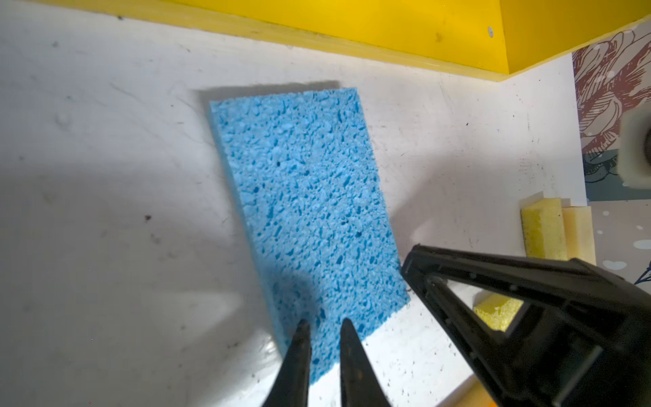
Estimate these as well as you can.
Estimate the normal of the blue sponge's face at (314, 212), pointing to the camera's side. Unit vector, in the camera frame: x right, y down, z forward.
x=0.50, y=-0.03, z=-0.87
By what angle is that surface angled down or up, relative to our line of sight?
0 degrees
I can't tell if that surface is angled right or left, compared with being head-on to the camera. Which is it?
Right
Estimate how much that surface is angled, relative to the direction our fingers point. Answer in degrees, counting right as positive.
33
